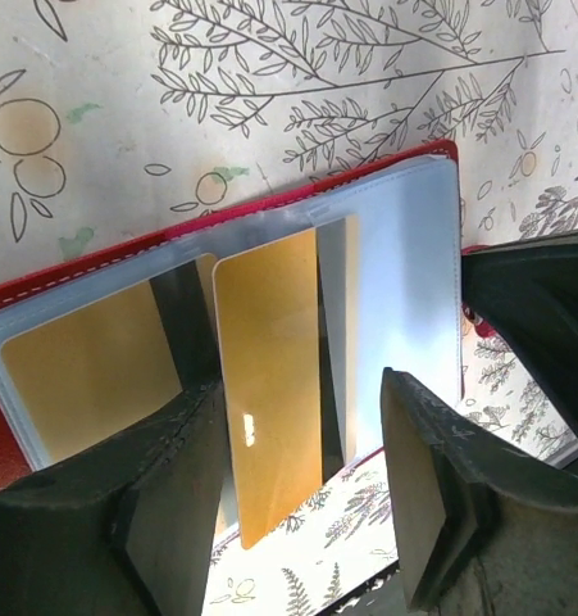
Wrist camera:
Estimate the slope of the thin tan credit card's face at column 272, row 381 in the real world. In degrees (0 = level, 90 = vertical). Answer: 7 degrees
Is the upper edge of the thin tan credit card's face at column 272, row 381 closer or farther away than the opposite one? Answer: closer
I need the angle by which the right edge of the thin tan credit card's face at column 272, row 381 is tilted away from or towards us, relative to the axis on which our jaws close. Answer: away from us by 43 degrees
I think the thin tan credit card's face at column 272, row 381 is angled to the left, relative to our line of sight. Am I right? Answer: no
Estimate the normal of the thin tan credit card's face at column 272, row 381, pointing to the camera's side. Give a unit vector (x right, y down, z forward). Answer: [0.64, 0.28, -0.71]
